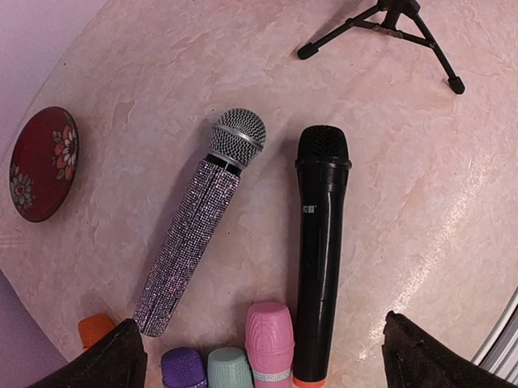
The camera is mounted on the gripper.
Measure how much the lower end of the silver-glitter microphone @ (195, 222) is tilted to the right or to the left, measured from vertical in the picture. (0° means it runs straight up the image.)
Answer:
26 degrees left.
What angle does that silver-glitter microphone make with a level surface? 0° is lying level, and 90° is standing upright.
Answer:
3 degrees.
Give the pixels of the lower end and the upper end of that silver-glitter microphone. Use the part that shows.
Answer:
(143, 334) and (252, 112)
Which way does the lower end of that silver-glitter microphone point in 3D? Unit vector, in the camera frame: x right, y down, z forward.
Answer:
(-0.46, 0.89, 0.02)
